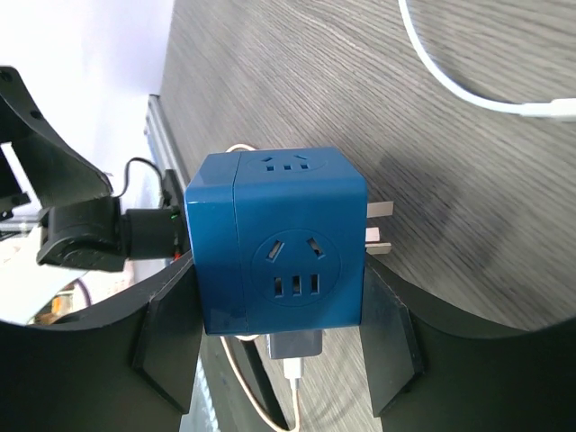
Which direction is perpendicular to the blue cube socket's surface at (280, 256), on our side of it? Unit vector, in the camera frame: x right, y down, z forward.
[0.07, 0.31, -0.95]
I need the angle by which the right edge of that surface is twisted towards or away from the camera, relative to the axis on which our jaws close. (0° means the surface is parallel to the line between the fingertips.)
4° away
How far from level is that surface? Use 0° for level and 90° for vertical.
63°
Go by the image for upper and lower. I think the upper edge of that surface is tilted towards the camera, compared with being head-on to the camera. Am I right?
yes
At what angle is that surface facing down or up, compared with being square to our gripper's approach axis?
32° up
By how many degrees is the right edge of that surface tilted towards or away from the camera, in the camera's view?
3° away
